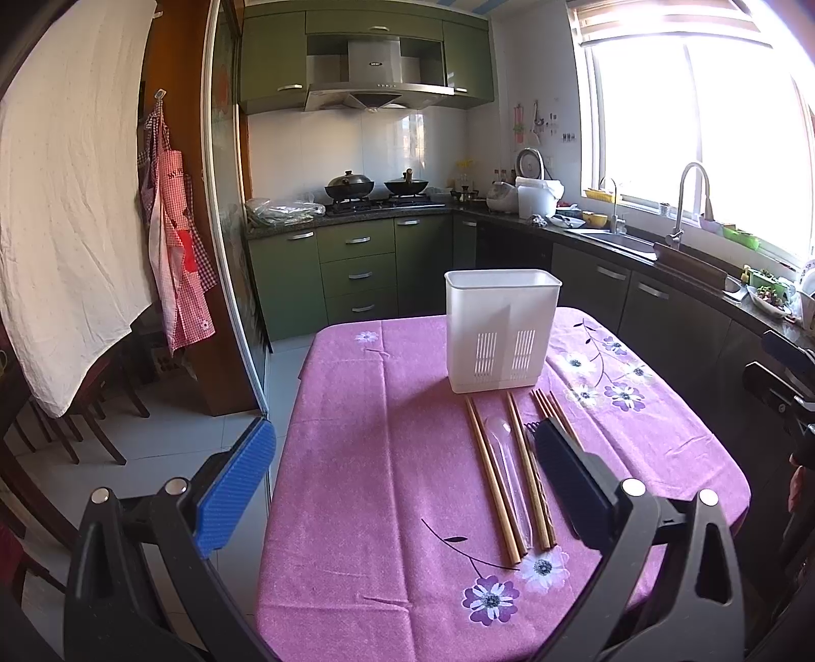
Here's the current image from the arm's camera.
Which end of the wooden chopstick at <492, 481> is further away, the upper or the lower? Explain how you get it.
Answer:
Ends: lower <516, 564>; upper <466, 397>
Axis, upper to lower (right, down, forward): (0.06, 0.48, -0.88)
Result: The upper end
